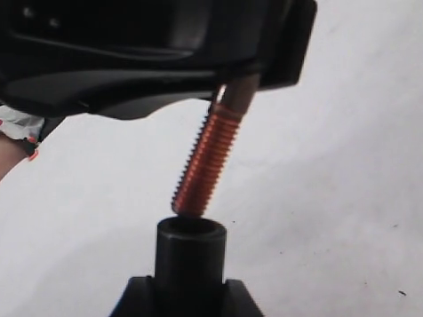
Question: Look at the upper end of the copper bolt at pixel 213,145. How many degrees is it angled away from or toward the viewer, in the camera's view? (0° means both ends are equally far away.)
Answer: 11 degrees toward

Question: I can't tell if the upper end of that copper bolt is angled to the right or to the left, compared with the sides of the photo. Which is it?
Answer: right

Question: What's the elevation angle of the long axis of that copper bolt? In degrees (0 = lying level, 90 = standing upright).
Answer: 28 degrees

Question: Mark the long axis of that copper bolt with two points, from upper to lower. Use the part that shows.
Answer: 244,69 and 184,217

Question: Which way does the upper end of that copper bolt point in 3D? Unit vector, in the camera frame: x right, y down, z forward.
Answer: x=0.37, y=-0.91, z=-0.21

